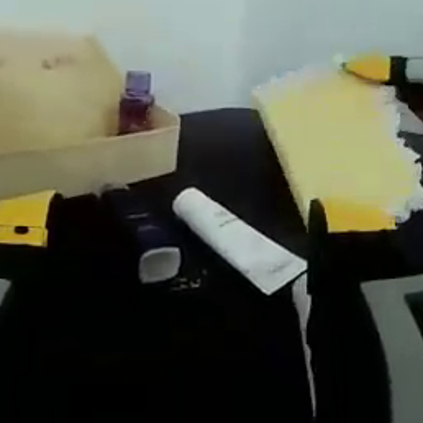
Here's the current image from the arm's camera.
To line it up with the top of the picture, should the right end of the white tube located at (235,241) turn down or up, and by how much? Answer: Turn it up by 38°.
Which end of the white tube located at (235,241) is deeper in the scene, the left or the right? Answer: Left.
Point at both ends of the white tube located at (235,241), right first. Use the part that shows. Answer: (293,284) and (179,195)
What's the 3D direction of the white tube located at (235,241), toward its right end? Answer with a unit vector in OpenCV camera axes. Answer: x=0.67, y=0.57, z=-0.47
